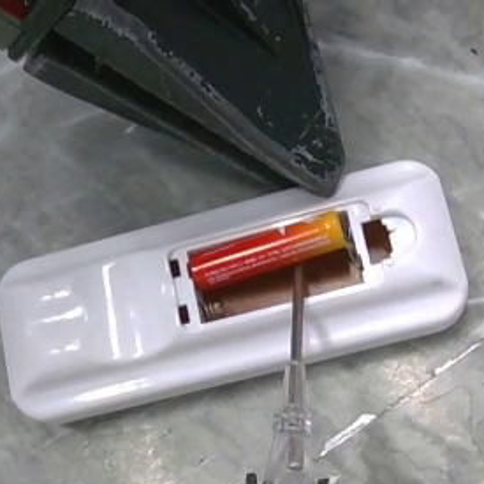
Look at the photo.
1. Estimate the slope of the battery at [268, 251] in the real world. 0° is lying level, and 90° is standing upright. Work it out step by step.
Ends: right [347, 227]; left [189, 275]
Axis, left to right (right, down, forward): (0.95, -0.29, -0.13)
Up: (-0.24, -0.41, -0.88)
Result: 0 degrees
